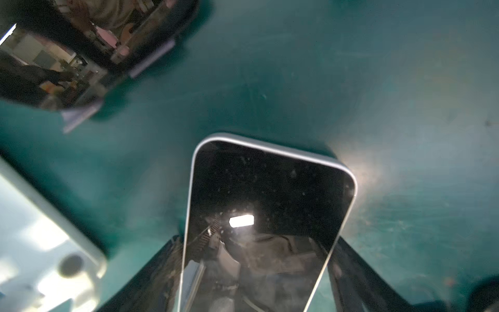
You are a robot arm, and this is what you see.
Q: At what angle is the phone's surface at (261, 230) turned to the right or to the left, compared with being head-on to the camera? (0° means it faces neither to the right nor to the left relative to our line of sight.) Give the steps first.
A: Normal (right, down, forward): (-0.05, 0.31, -0.95)
Result: 0 degrees
